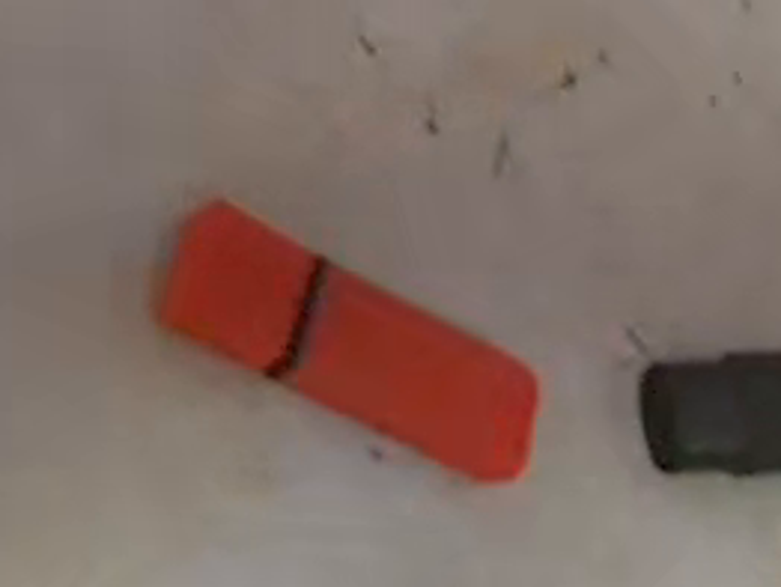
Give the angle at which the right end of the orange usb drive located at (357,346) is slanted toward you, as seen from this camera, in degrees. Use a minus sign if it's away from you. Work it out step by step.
Ends: right (538,439); left (170,251)
Axis, left to right (right, down, forward): x=0.83, y=0.43, z=0.34
Result: -20
